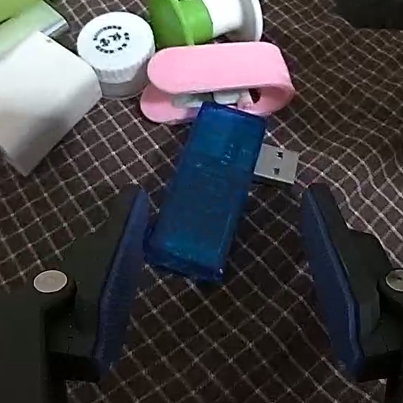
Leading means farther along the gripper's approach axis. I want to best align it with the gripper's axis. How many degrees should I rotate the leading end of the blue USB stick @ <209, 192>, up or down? Turn it down by 37 degrees.
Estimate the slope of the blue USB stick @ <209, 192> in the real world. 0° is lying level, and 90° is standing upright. 2 degrees.
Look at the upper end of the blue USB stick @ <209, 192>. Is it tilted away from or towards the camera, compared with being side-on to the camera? Away.
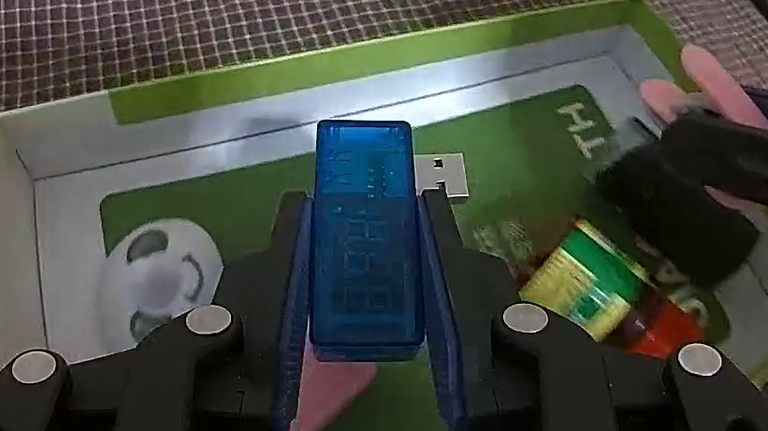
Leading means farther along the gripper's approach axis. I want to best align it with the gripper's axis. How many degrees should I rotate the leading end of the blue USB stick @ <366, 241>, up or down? Turn it down by 39 degrees.
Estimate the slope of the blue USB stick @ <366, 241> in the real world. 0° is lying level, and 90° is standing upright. 7 degrees.
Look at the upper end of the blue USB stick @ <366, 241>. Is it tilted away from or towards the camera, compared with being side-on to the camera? Away.
